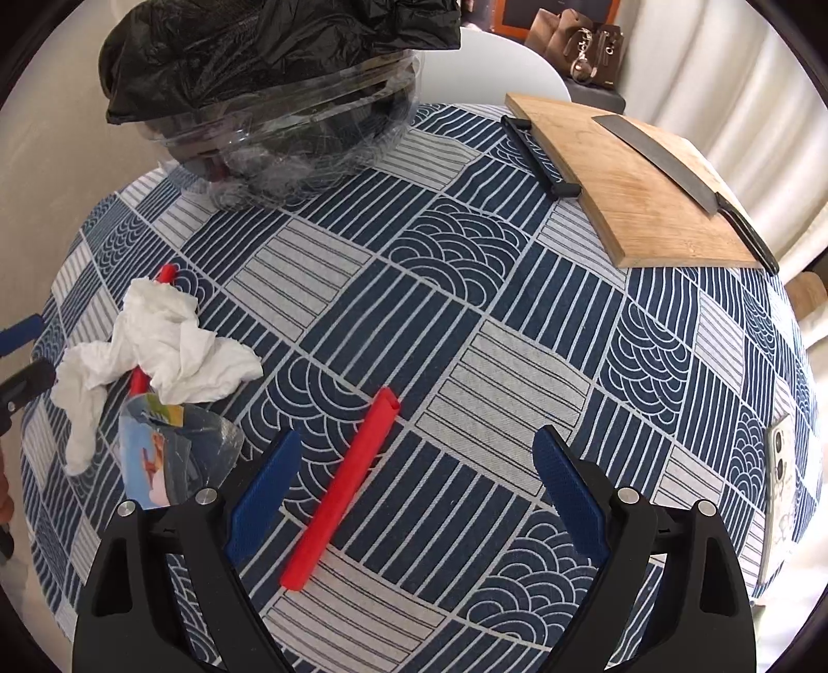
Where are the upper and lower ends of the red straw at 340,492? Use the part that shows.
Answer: 394,390 and 288,591
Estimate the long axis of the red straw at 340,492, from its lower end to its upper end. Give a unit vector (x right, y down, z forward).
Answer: [0.43, -0.82, 0.38]
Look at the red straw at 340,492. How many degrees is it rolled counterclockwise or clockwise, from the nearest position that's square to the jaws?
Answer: clockwise by 32°
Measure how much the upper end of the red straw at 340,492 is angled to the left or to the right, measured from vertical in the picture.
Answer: to the right by 28°
